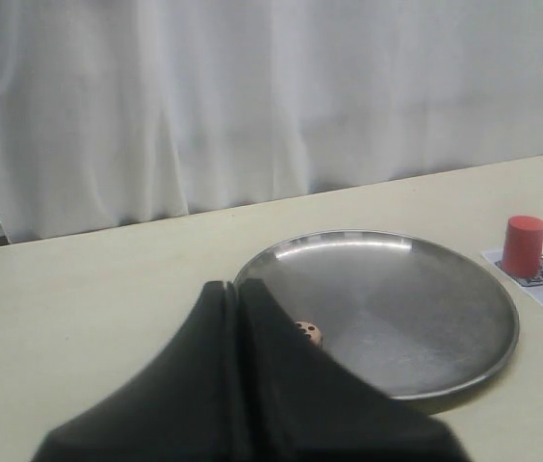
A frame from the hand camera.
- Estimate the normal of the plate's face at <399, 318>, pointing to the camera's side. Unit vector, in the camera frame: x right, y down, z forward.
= x=-0.05, y=-0.88, z=-0.47
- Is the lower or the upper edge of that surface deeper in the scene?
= the upper edge
